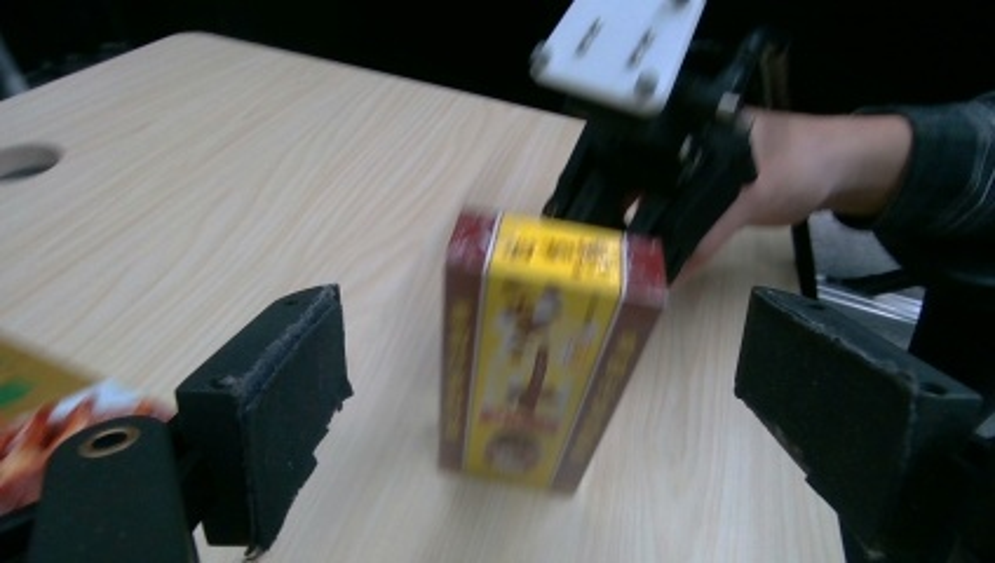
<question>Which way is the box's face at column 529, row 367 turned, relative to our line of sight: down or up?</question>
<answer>down</answer>
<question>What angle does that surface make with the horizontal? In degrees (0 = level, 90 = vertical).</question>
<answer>88 deg</answer>
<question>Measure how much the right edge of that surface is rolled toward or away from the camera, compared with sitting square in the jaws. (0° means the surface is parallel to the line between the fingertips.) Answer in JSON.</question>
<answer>{"direction": "toward", "degrees": 9}</answer>
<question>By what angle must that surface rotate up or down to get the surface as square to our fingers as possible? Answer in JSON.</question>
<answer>{"turn": "up", "degrees": 24}</answer>
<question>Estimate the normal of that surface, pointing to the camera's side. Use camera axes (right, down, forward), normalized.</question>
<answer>[-0.16, 0.65, -0.74]</answer>
